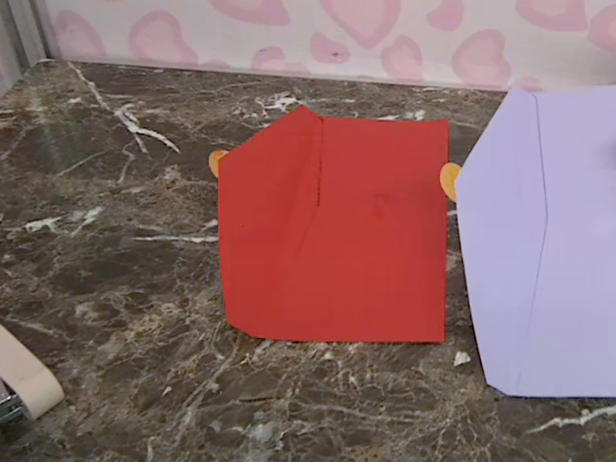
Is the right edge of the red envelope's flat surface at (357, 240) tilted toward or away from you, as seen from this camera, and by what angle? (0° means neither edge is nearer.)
toward me by 2 deg
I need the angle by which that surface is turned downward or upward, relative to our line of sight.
upward by 45 deg
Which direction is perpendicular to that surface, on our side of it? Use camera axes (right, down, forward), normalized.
(-0.07, -0.71, -0.70)
